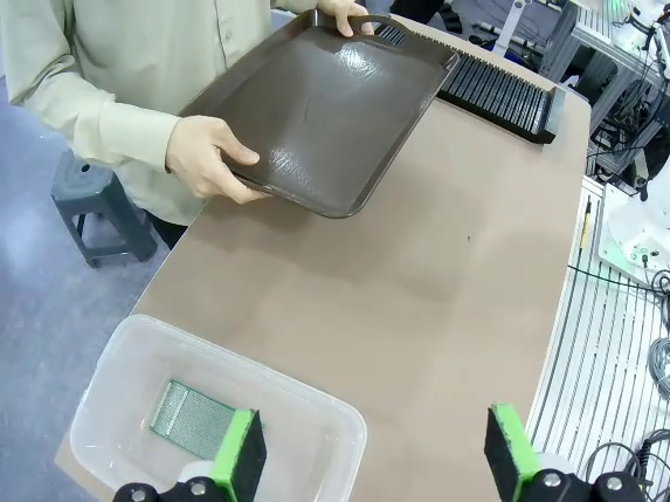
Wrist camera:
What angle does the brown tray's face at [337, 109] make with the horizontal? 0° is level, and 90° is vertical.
3 degrees
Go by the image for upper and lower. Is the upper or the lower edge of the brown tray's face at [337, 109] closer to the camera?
the lower edge
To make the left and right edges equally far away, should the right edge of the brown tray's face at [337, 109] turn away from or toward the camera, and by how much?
turn it toward the camera by 2 degrees
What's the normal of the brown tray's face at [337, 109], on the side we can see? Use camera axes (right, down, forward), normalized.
[0.01, -0.49, -0.87]
